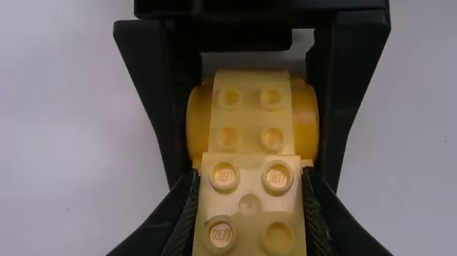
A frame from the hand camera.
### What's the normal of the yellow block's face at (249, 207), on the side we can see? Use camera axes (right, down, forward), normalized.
x=-0.07, y=-0.32, z=-0.95

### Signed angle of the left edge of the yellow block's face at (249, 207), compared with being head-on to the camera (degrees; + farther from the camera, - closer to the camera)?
1

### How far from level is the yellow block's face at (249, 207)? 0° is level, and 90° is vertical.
4 degrees

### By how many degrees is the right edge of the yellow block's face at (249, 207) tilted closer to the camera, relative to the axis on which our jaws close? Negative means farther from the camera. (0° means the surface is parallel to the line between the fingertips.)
1

